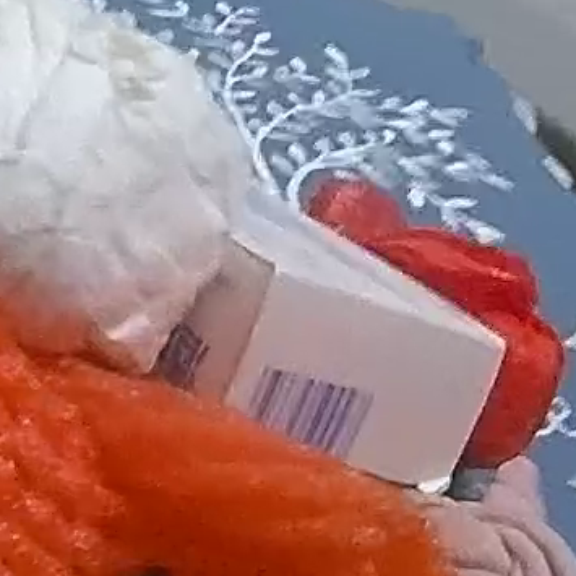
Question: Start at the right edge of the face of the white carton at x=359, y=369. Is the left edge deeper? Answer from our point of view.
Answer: No.

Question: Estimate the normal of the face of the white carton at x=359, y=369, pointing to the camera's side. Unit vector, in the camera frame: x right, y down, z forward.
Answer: x=0.58, y=0.22, z=-0.79

